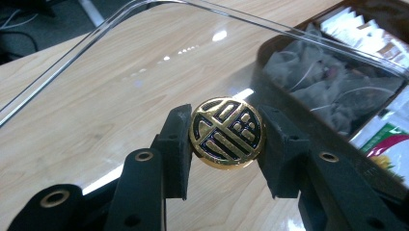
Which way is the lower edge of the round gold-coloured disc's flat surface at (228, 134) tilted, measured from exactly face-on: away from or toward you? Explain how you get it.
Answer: Normal (right, down, forward): x=0.00, y=-0.46, z=-0.89
Result: toward
